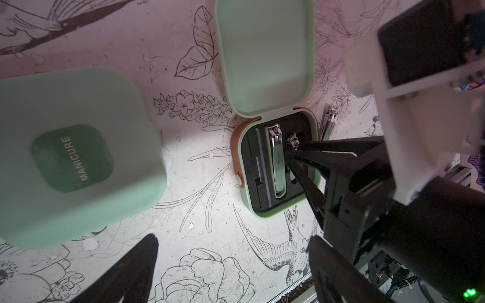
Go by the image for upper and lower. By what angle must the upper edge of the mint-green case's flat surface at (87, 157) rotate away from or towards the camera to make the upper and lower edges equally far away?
turn it 11 degrees away from the camera
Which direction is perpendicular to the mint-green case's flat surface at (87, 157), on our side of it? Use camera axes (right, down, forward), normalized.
(0.41, 0.16, -0.90)
